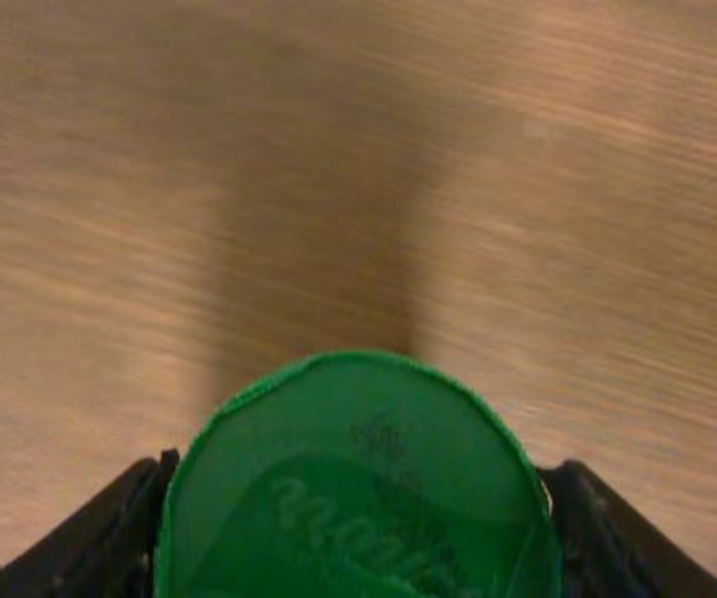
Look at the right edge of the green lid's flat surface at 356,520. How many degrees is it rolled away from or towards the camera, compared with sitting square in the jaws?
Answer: Away by 5°.
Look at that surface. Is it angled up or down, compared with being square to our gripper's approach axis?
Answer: Up.
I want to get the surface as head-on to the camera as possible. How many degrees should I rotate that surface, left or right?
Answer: Turn it left by 5°.
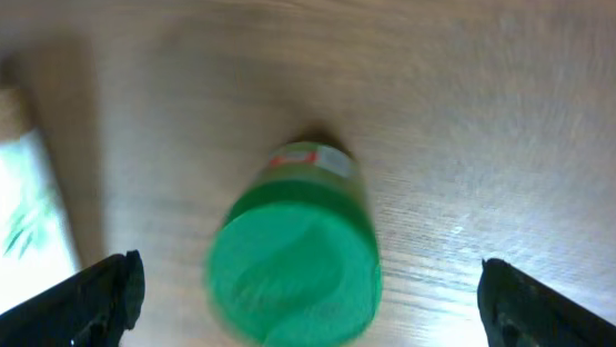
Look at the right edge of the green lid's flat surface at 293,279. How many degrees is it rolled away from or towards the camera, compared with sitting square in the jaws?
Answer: Towards by 5°.
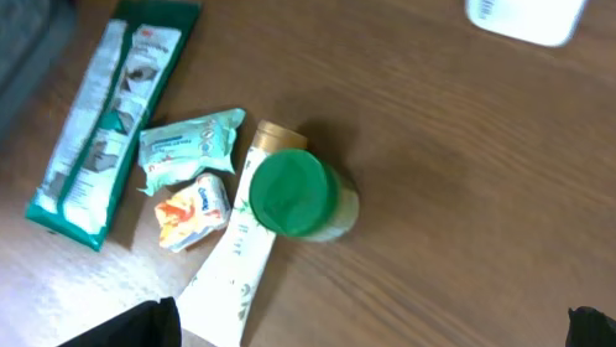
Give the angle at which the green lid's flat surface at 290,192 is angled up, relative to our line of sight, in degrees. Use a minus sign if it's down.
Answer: 10
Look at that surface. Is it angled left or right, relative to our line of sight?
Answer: Left.
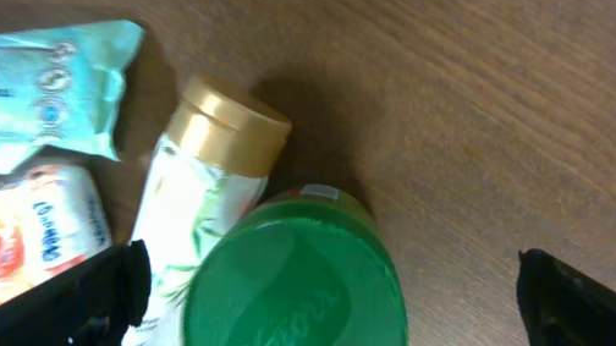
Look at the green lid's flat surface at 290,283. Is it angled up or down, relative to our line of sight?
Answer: Down.
